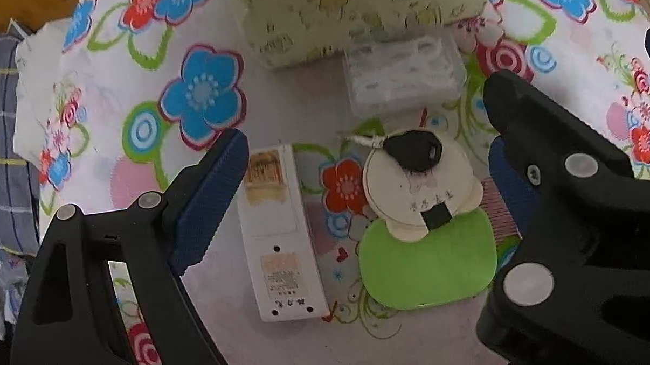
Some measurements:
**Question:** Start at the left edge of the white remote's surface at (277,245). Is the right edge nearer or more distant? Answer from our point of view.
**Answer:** Nearer

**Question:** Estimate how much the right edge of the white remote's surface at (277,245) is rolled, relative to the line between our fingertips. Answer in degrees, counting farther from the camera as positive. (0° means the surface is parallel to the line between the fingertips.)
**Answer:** 0

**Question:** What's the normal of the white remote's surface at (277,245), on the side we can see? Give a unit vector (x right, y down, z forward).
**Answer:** x=-0.10, y=-0.15, z=-0.98

